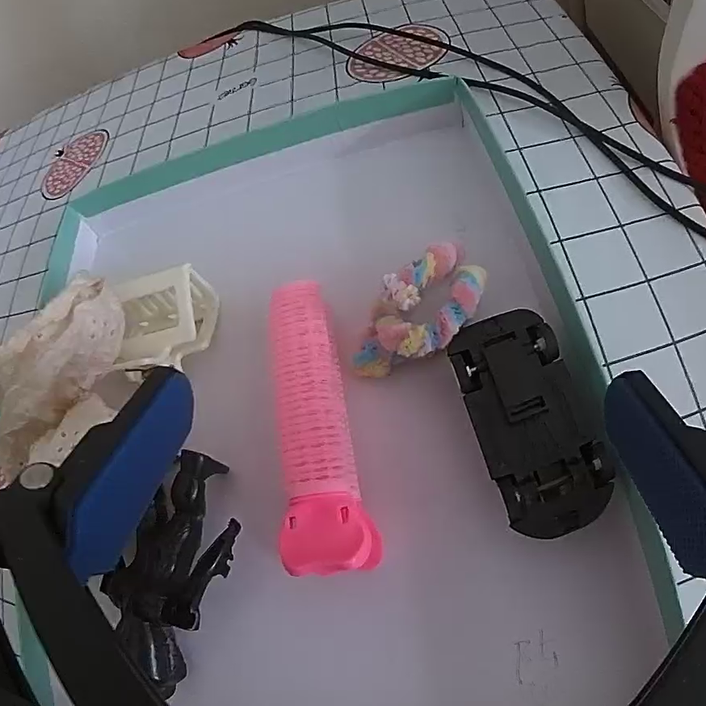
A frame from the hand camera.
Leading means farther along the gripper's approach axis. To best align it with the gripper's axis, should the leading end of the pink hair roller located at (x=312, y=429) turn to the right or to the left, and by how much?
Turn it right by 14°.
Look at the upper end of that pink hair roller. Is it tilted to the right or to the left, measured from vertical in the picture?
Left.
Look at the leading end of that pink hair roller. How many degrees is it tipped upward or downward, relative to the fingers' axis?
Up by 33°.
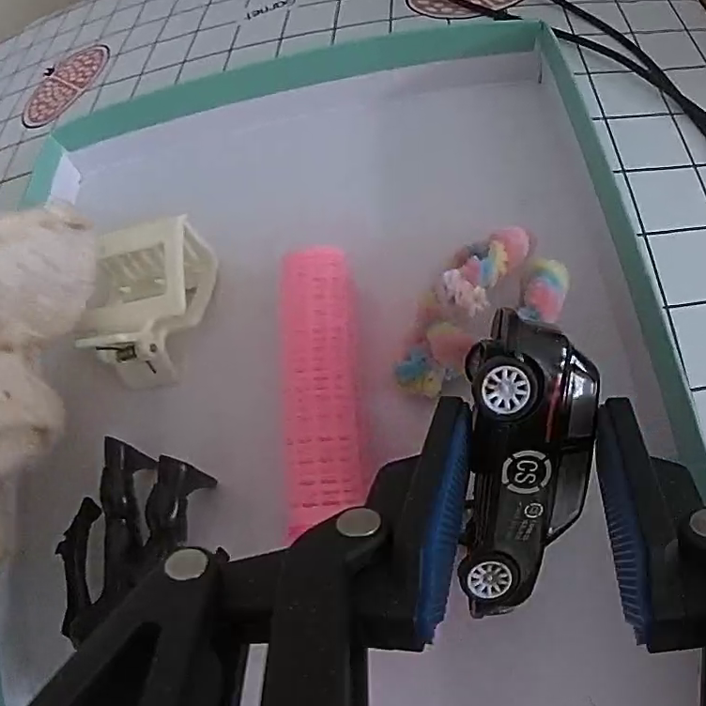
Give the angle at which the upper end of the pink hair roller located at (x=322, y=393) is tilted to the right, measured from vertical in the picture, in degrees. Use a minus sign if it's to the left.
-3
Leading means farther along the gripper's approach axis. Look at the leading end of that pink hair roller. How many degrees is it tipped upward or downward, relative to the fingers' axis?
Up by 42°.
